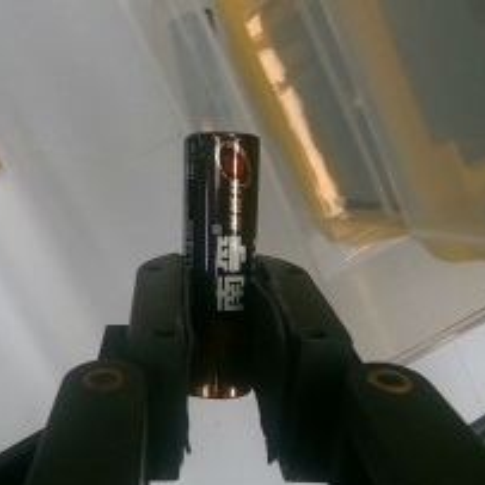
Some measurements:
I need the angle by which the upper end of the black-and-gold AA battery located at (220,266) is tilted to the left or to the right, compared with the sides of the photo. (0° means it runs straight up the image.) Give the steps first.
Ends: upper (220,132); lower (220,398)
Result: 0 degrees
